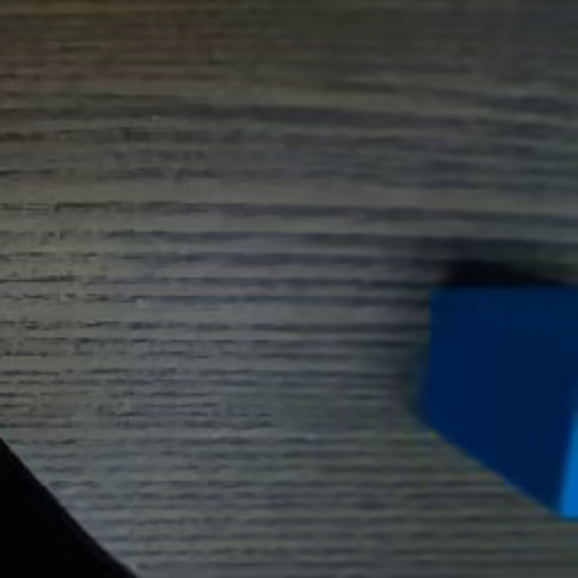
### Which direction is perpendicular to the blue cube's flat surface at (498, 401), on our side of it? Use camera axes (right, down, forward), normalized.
x=-0.84, y=0.04, z=-0.55

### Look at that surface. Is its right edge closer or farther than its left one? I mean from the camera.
Closer.

